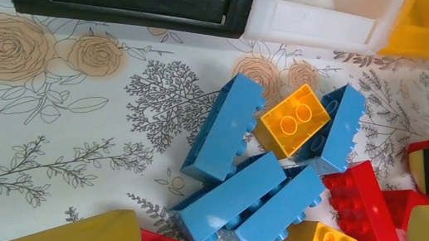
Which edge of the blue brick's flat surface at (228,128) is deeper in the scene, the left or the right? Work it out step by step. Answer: Normal (right, down, forward): [0.32, -0.23, -0.92]
Result: right
